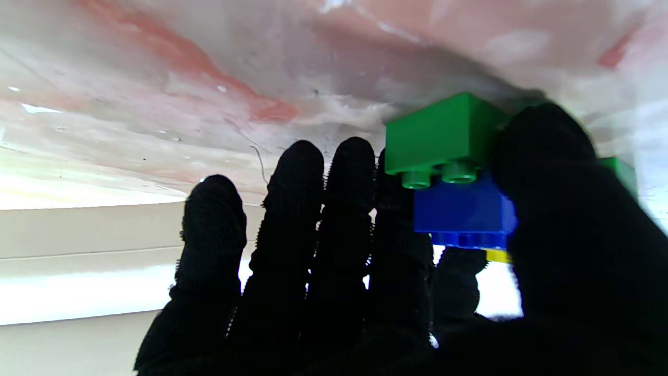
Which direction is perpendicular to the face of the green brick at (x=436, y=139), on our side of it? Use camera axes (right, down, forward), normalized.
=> (-0.78, -0.09, -0.62)
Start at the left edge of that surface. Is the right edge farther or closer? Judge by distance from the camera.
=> closer
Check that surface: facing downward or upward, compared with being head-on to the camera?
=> upward
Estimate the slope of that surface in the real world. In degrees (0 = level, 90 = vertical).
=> 85°
